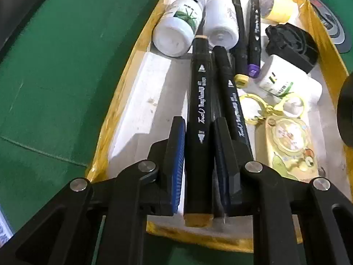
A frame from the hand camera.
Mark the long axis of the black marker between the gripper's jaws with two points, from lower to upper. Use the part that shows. (198, 227) and (201, 35)
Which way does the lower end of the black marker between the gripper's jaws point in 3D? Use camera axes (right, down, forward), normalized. [-0.07, 0.91, -0.42]
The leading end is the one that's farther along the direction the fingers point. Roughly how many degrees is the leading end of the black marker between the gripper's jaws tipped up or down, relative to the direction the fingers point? up by 32 degrees
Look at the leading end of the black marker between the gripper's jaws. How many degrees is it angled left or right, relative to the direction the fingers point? right by 2 degrees
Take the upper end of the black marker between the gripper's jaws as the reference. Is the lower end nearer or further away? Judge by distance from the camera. nearer
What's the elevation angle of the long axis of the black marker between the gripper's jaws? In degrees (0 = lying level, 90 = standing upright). 2 degrees
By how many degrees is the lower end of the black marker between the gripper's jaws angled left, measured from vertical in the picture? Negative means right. 1
